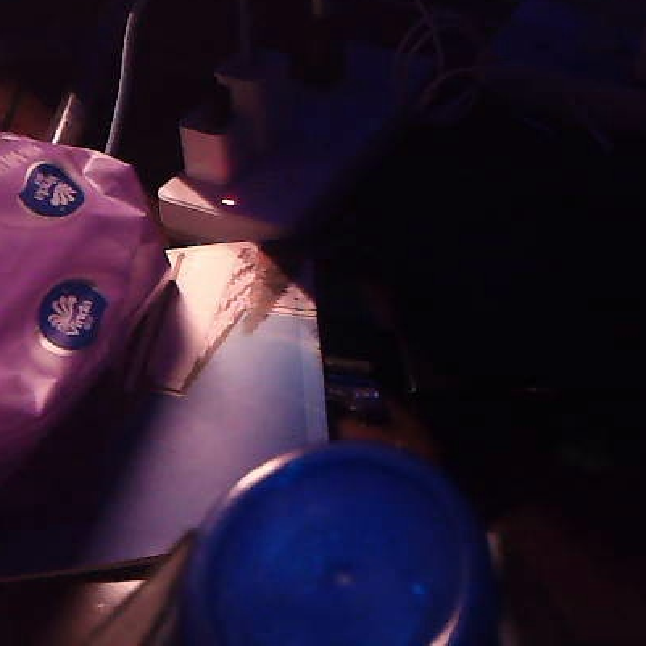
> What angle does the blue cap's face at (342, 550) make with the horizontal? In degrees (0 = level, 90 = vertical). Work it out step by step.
Normal (right, down, forward): x=-0.04, y=-0.66, z=-0.75
Up: x=0.02, y=-0.72, z=-0.70
Result: 5°
